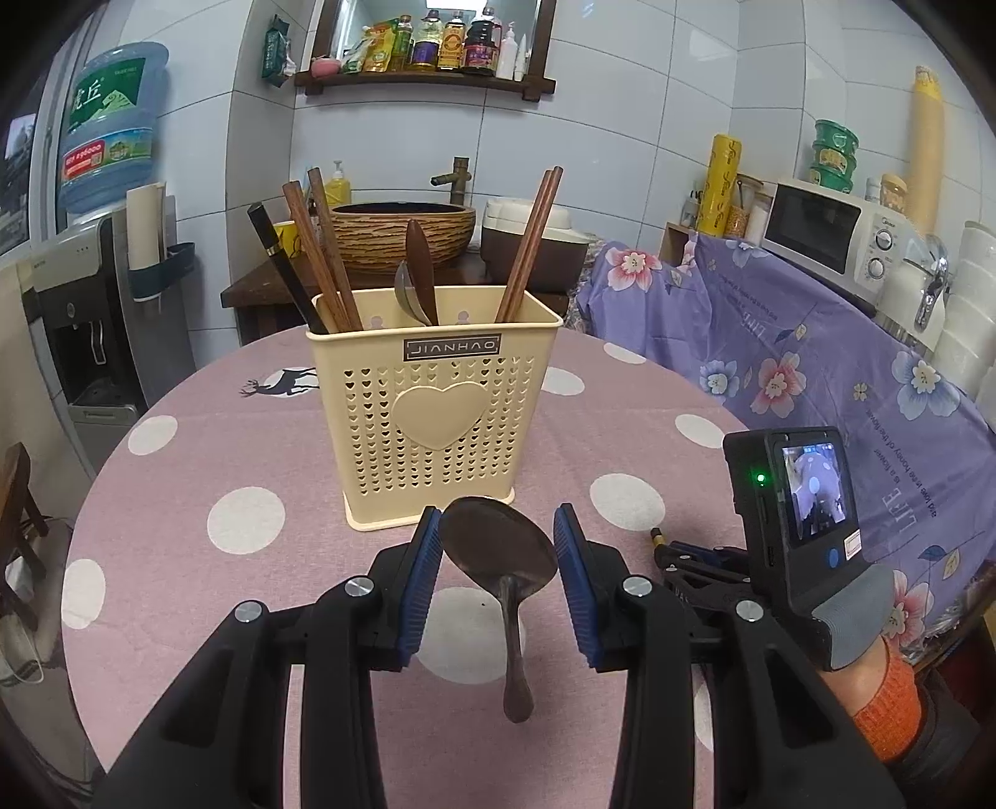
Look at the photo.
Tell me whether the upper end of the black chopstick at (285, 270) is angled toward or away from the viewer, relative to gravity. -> toward the viewer
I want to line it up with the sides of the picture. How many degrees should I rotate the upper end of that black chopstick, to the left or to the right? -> turn it 27° to the right
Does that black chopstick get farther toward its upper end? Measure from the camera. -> no
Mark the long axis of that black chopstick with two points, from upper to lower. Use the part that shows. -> (253, 203) and (322, 337)
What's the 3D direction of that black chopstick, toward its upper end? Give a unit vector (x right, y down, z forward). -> x=-0.08, y=-0.56, z=-0.82
